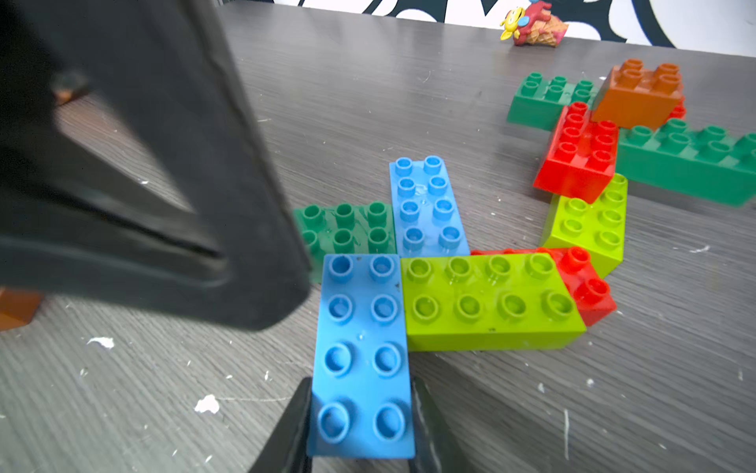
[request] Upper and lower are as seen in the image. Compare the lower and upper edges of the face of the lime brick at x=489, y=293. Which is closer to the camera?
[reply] the lower edge
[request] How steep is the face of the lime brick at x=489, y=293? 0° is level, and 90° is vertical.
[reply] 6°
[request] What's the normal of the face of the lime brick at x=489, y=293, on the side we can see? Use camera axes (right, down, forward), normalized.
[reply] x=0.00, y=-0.56, z=-0.83
